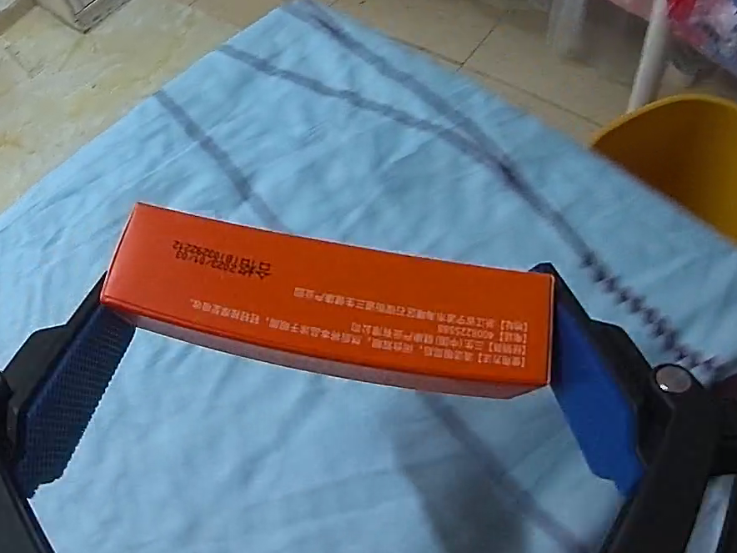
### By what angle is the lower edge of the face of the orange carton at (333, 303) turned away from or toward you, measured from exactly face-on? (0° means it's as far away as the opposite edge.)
14 degrees toward.

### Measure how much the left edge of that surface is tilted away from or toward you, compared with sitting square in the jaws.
1 degree away.

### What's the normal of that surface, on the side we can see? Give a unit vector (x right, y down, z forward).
[0.08, -0.29, -0.95]

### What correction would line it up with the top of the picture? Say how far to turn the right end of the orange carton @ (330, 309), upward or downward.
Turn it 11 degrees up.

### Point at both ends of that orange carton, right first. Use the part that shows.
(555, 340) and (109, 256)

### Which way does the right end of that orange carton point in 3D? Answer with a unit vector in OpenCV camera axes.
[0.98, 0.18, 0.03]

